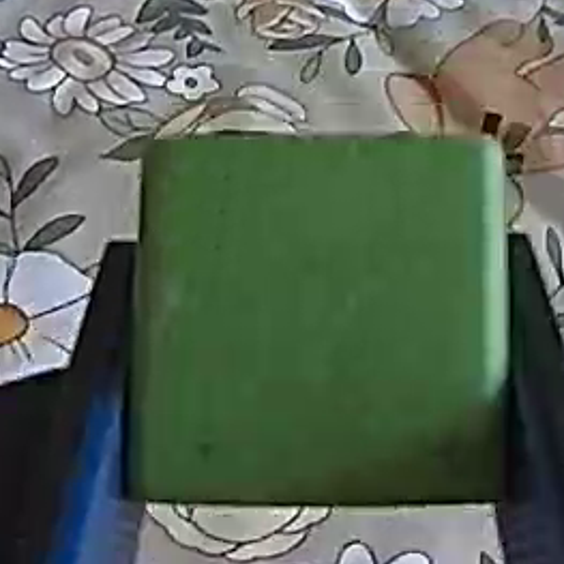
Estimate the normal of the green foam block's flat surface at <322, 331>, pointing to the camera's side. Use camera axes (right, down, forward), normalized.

(-0.03, -0.04, -1.00)

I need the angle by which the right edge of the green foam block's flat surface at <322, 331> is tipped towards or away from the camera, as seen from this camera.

0°

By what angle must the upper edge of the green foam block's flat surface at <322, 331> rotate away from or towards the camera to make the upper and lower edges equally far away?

0°

